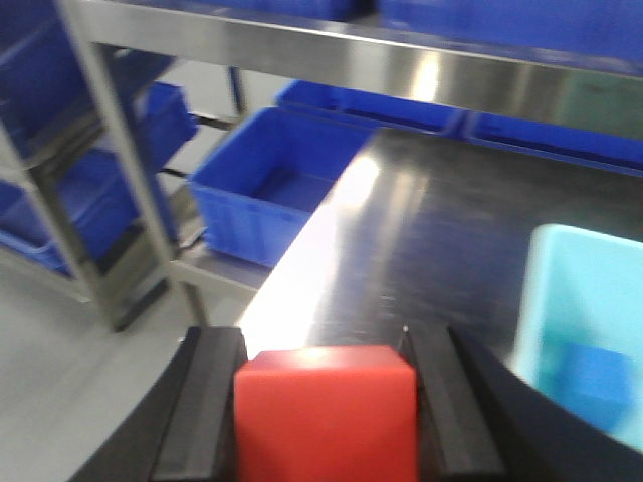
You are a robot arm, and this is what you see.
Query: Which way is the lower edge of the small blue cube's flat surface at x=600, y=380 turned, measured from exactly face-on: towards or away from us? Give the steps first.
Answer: Normal (right, down, forward): [-0.13, -0.70, -0.71]
Result: Towards us.
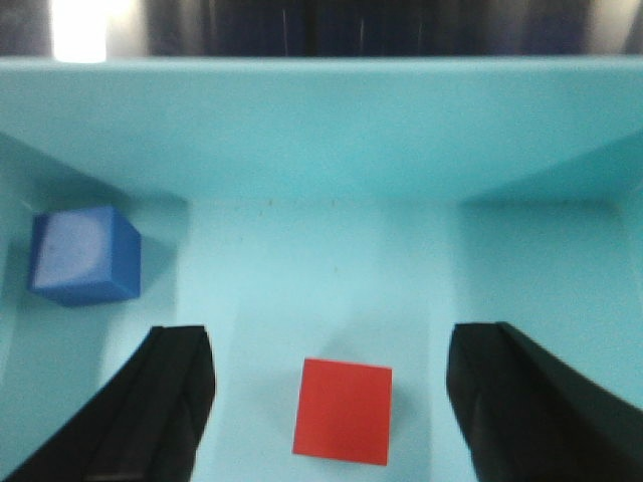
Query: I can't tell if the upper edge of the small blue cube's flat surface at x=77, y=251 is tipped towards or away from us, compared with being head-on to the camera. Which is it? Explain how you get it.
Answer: Normal (right, down, forward): [-0.01, -0.35, -0.94]
Result: Away from us.
